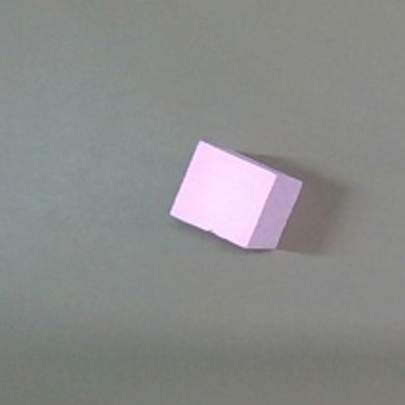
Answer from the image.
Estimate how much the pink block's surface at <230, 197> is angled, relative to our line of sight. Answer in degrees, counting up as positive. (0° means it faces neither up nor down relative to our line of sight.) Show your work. Normal (right, down, forward): [-0.46, -0.04, -0.89]
Result: 3
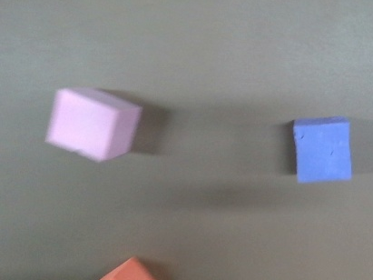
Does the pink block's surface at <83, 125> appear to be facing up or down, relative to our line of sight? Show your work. Normal (right, down, forward): [-0.32, 0.15, -0.93]
Result: down
